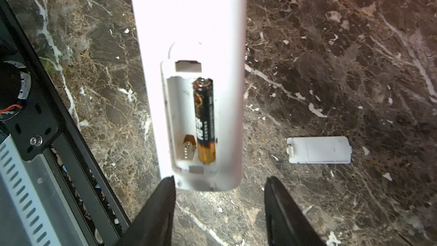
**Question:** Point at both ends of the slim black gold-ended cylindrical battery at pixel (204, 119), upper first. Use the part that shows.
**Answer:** (202, 77) and (206, 164)

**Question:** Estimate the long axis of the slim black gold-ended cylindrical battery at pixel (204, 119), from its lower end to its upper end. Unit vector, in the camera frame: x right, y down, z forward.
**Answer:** x=-0.02, y=-0.82, z=-0.57

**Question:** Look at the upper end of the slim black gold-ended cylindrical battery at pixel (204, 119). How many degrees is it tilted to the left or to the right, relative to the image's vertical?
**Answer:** left by 3°

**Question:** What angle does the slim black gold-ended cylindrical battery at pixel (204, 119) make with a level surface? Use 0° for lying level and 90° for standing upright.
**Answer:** 29°

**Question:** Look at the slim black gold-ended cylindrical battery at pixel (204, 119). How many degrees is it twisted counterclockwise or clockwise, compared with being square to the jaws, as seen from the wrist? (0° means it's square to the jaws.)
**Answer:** CCW by 1°

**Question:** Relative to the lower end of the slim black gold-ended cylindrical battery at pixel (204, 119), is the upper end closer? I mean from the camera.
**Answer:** yes

